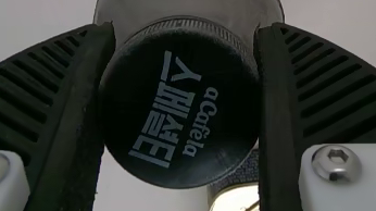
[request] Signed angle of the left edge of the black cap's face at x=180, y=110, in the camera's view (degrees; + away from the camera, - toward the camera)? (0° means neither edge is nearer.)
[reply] 4
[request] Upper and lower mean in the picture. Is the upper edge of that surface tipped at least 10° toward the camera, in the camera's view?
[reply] Yes.
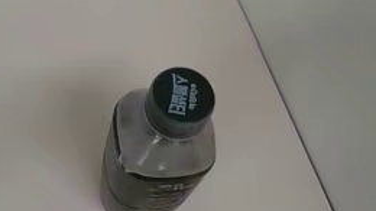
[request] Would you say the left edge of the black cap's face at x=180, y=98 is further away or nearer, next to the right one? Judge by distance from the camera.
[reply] Nearer.
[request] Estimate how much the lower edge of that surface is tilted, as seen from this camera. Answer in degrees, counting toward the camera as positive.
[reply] 32
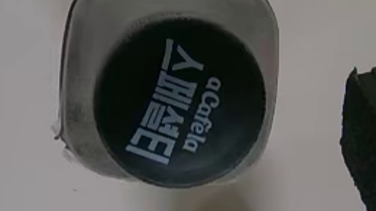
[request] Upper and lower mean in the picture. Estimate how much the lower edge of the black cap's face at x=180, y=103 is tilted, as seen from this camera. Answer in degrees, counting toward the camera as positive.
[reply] -9
